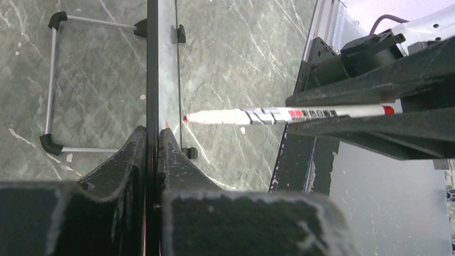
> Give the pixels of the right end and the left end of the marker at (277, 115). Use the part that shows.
(394, 109) and (184, 119)
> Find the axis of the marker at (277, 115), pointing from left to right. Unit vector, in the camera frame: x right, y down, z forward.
(0.97, -0.06, 0.22)
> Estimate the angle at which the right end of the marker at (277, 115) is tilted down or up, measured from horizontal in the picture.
Up by 3 deg
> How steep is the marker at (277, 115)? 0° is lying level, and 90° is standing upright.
28 deg
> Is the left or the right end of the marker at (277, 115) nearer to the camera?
Left
